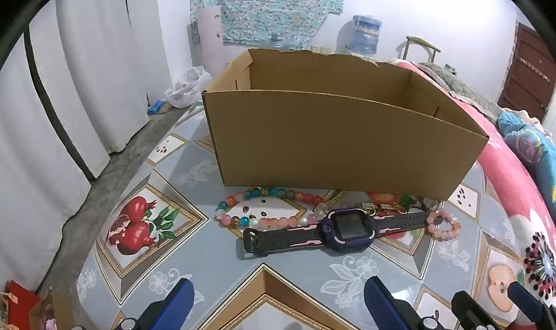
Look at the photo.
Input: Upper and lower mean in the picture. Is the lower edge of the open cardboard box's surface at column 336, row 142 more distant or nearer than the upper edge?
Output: more distant
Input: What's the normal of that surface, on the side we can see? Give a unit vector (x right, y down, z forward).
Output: x=-0.06, y=0.69, z=-0.73
